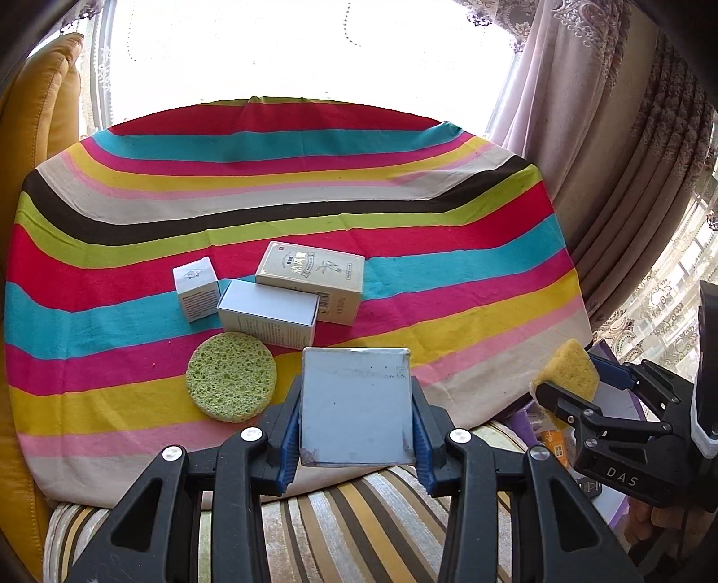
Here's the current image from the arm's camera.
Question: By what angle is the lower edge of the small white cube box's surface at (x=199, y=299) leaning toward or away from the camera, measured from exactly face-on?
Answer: 41 deg away

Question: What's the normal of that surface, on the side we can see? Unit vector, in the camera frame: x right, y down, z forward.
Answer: (0.55, 0.64, -0.54)

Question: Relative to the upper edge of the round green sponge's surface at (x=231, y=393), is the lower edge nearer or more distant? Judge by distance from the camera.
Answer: nearer

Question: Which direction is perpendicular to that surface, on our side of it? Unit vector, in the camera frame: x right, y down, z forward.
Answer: (0.18, -0.67, -0.72)

